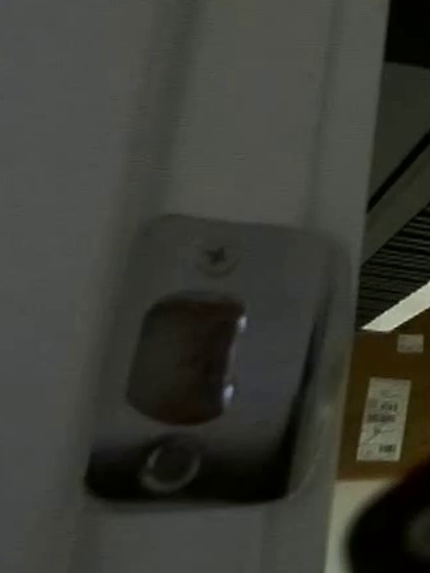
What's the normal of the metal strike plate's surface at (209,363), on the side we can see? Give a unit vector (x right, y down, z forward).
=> [0.12, -0.13, -0.98]
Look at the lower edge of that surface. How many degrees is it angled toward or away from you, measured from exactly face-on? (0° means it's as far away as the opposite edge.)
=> toward by 4 degrees
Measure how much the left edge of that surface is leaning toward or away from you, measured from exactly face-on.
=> toward by 7 degrees
